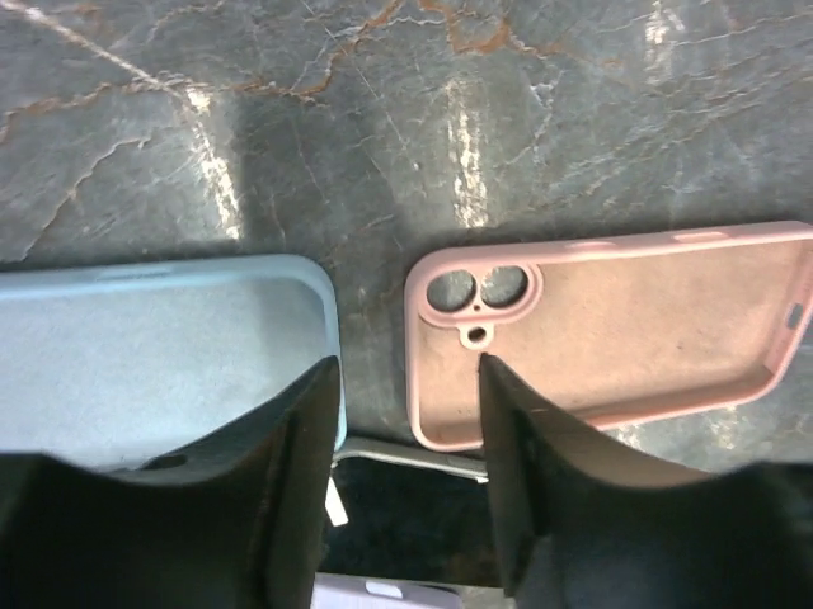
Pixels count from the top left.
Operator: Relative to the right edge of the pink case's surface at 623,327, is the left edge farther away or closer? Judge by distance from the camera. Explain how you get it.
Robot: Normal (right, down, forward): (0.18, 0.47, -0.87)
Result: Closer
